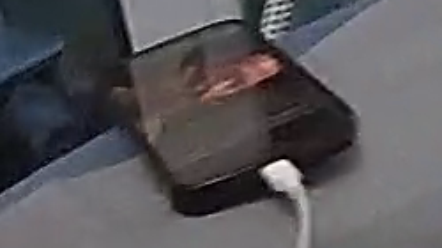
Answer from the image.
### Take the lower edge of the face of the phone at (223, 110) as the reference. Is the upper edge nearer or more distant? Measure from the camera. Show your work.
Normal (right, down, forward): x=-0.26, y=-0.88, z=-0.39
Result: More distant

